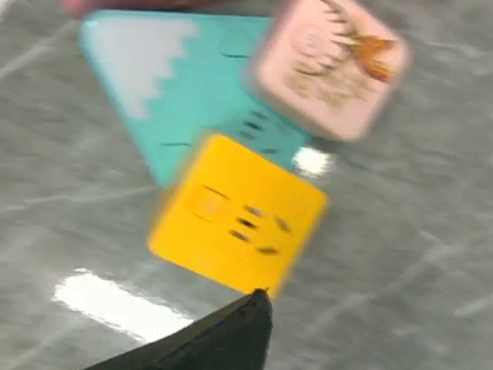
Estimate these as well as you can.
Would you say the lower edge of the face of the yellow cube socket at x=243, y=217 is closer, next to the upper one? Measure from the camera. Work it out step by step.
Normal (right, down, forward): (0.16, 0.11, -0.98)
Result: No.
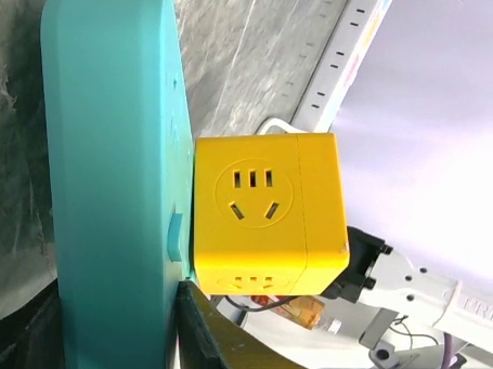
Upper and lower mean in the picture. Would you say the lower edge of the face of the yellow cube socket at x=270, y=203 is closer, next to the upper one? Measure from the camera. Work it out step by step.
Normal (right, down, forward): (0.05, -0.43, -0.90)
Result: Yes.
